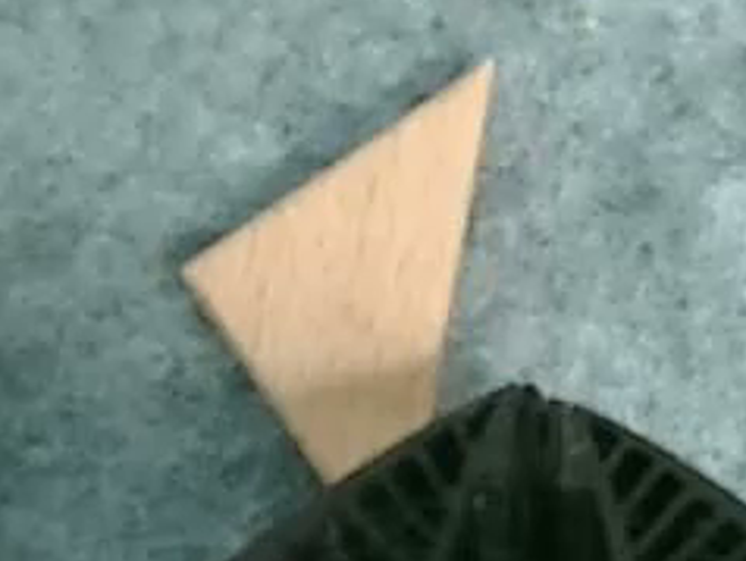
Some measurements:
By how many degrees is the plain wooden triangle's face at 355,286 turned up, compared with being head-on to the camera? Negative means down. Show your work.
Normal (right, down, forward): x=-0.10, y=-0.06, z=-0.99
Result: 3
